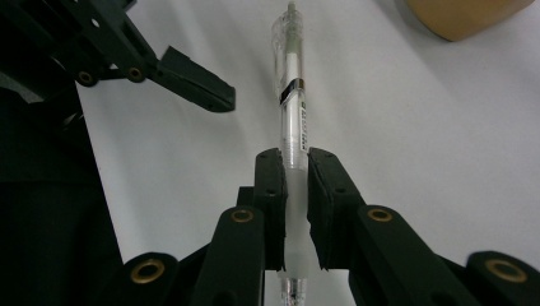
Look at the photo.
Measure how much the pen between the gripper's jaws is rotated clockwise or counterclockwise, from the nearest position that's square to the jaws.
1 degree CCW

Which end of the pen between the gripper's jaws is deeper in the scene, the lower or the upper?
Upper

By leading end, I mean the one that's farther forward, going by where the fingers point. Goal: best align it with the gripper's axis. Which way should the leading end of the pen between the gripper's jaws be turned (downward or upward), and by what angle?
Turn it 60 degrees down

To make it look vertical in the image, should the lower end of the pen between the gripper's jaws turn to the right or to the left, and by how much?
Turn it 2 degrees left

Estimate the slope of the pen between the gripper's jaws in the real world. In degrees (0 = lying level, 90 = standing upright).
2 degrees

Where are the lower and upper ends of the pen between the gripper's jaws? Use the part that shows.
[298, 305] and [290, 1]

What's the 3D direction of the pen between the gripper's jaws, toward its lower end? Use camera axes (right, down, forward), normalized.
(0.01, 0.97, -0.23)

